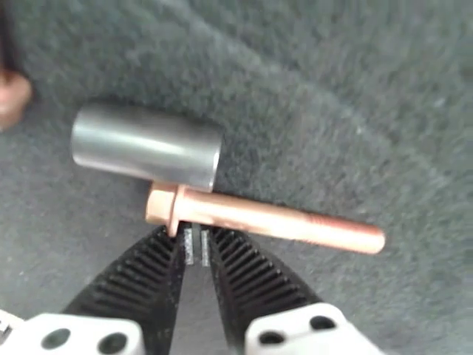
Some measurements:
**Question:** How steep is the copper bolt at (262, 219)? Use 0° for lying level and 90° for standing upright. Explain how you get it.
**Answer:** Ends: left (148, 198); right (384, 242)
Axis, right to left (right, down, forward): x=-0.98, y=-0.19, z=-0.06
Up: x=-0.15, y=0.61, z=-0.78
Result: 5°

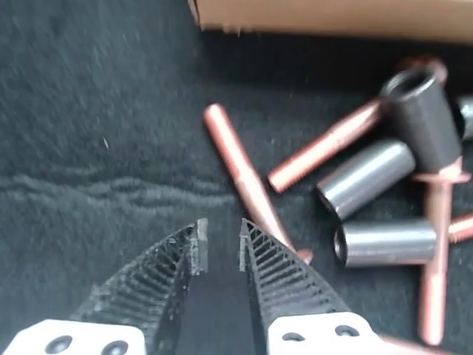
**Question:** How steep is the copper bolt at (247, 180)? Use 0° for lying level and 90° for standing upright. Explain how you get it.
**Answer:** Ends: lower (286, 256); upper (209, 106)
Axis, upper to lower (right, down, forward): x=0.46, y=0.89, z=-0.03
Up: x=0.01, y=0.05, z=-1.00
Result: 5°

